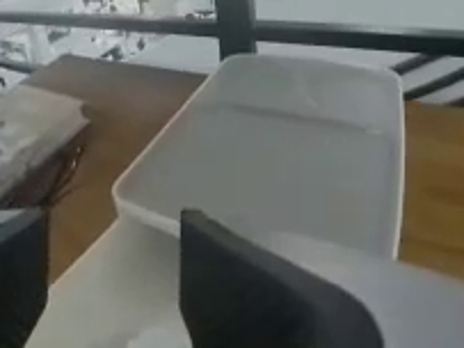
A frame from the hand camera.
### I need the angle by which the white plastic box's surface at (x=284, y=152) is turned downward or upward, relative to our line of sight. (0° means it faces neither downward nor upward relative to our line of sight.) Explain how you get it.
Normal (right, down, forward): x=-0.02, y=-0.69, z=-0.73
Result: 47° upward

